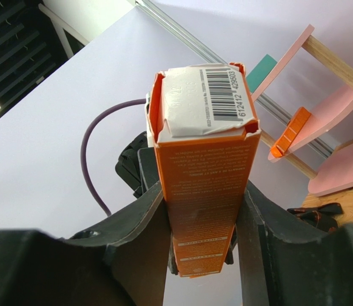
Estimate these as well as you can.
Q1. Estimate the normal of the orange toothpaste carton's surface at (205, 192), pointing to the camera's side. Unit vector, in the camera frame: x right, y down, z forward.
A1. [0.03, 0.75, -0.66]

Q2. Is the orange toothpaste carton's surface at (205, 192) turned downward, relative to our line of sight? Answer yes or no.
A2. Yes

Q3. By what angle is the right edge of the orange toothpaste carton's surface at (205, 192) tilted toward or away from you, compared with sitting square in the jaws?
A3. Away by 5°

